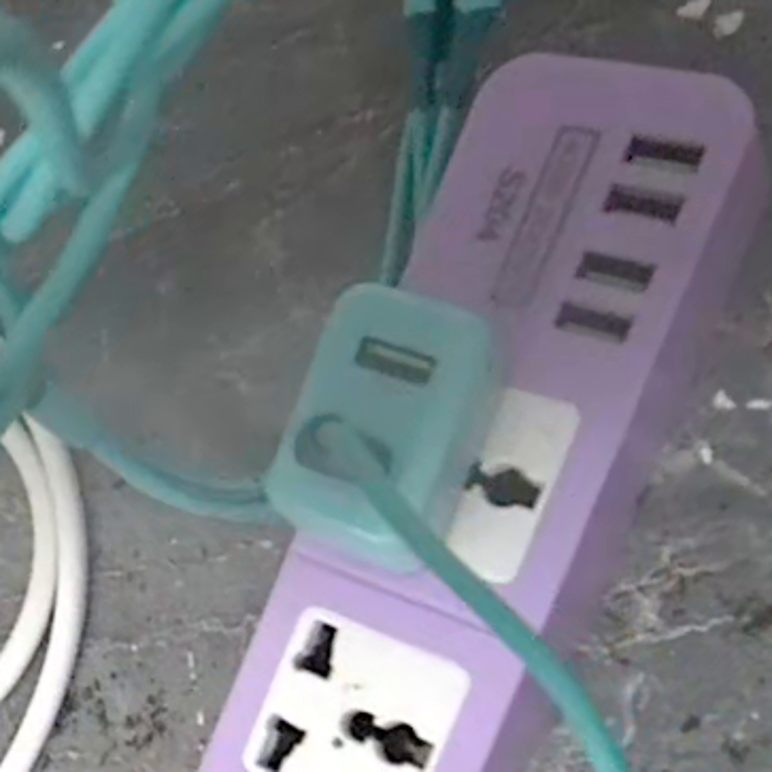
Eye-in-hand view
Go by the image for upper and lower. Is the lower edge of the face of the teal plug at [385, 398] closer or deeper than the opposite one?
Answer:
closer
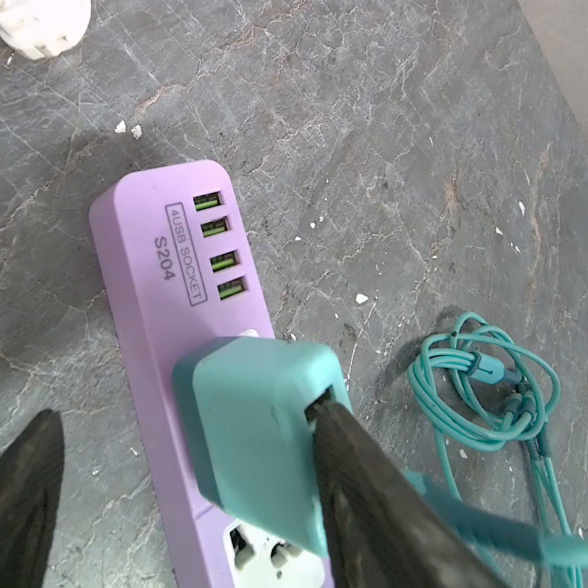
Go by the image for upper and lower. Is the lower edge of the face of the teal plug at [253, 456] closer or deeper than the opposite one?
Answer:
deeper
